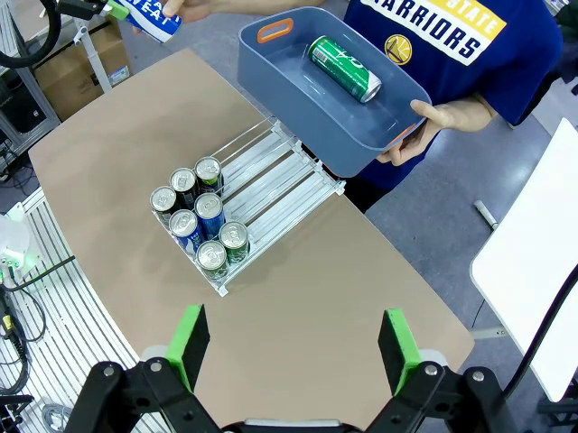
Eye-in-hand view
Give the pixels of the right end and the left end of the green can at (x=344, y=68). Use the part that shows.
(x=374, y=95) and (x=312, y=42)
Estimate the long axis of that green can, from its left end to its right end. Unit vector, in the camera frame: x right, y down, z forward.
(0.67, 0.73, -0.13)
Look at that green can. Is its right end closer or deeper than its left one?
closer
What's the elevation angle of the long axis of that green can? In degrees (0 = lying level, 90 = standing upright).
4°
